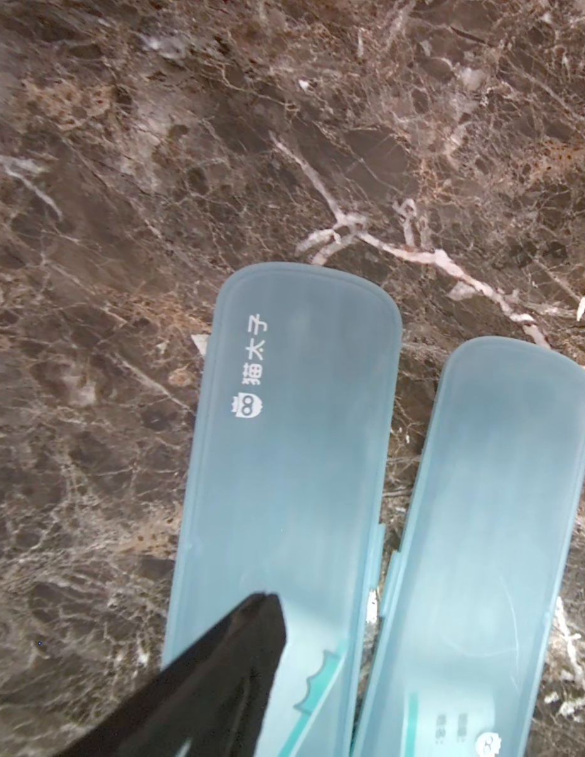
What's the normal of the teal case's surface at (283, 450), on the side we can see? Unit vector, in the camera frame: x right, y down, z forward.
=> x=-0.18, y=0.02, z=-0.98
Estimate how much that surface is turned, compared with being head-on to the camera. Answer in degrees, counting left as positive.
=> 11
